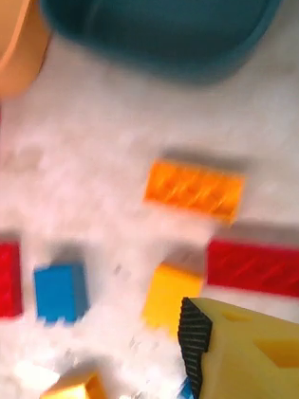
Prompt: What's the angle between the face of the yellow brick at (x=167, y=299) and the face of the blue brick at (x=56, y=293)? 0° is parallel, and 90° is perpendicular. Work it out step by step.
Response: Normal (right, down, forward): [-0.18, -0.06, -0.98]
Other normal: [-0.18, -0.06, -0.98]
Result: 0°

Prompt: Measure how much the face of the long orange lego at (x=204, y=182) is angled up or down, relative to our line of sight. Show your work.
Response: Normal (right, down, forward): [-0.22, 0.04, -0.97]
Result: 0°

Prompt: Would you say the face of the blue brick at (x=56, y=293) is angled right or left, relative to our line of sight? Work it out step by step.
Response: Normal (right, down, forward): [-0.18, -0.06, -0.98]
Result: left

